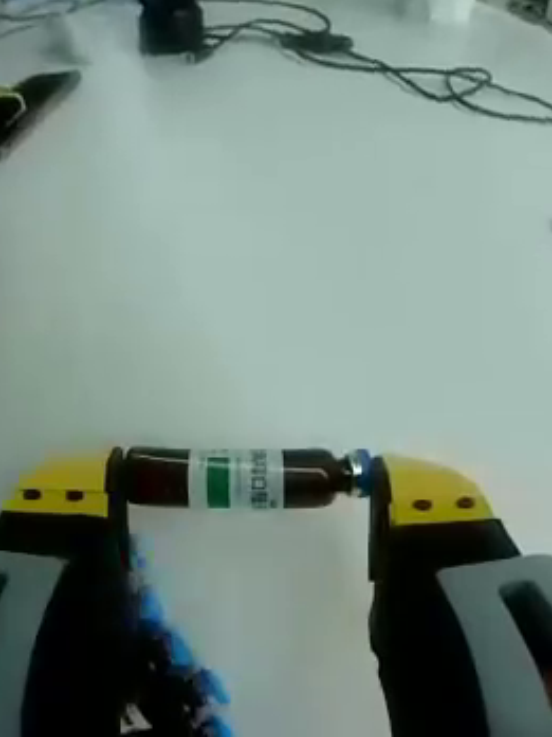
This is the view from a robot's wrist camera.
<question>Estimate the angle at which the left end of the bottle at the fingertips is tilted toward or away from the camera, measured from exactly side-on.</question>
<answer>toward by 3 degrees</answer>
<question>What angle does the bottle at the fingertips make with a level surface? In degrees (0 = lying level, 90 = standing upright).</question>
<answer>4 degrees</answer>
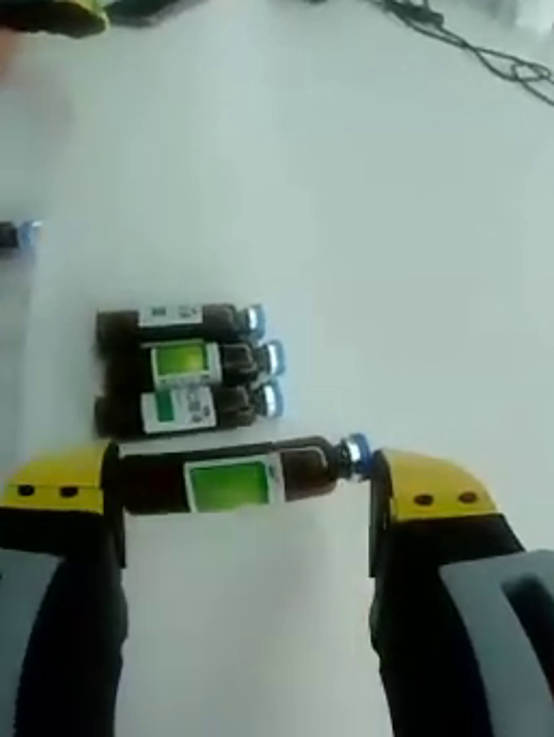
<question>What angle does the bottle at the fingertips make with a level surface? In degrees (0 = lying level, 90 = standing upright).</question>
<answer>1 degree</answer>
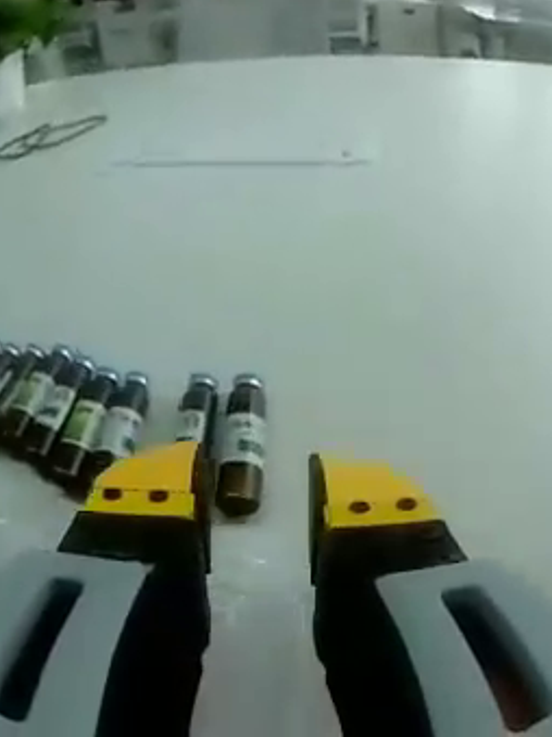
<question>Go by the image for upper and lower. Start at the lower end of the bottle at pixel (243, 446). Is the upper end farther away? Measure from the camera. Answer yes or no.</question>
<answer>yes</answer>
